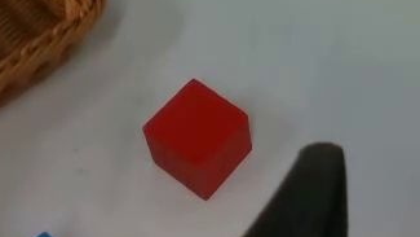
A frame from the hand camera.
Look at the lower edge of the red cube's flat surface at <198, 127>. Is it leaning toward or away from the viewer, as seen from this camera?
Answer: toward
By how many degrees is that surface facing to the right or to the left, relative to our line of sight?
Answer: 8 deg left
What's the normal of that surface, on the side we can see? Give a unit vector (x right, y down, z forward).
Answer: x=-0.11, y=-0.52, z=-0.85
